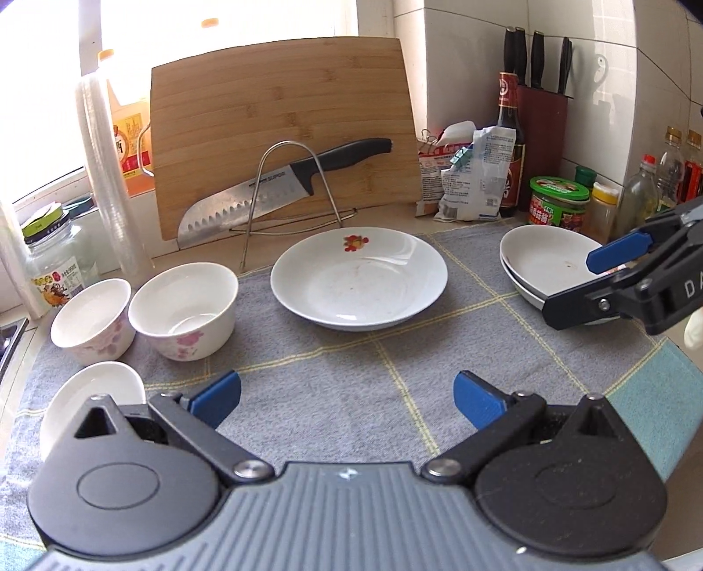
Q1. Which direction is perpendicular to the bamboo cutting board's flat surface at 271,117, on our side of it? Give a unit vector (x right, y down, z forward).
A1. x=0.21, y=0.21, z=-0.95

